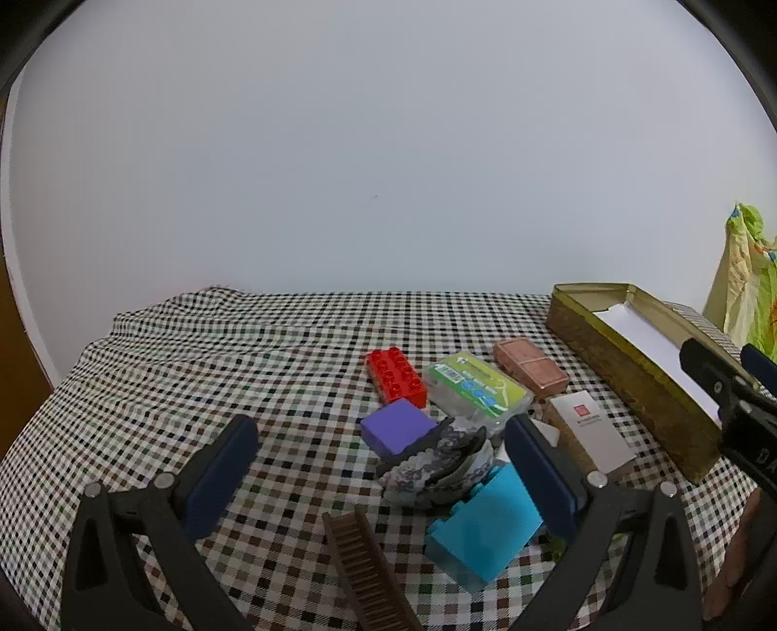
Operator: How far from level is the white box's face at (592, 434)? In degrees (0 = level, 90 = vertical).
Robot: 2 deg
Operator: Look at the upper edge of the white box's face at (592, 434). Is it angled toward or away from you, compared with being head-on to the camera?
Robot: Away from me
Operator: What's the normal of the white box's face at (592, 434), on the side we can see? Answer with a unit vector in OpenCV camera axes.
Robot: [-0.02, -0.90, -0.44]
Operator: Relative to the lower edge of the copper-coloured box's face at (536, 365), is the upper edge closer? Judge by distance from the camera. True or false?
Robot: False
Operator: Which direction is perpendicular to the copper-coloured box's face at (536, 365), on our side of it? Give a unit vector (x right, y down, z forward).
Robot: [-0.01, -0.88, -0.48]
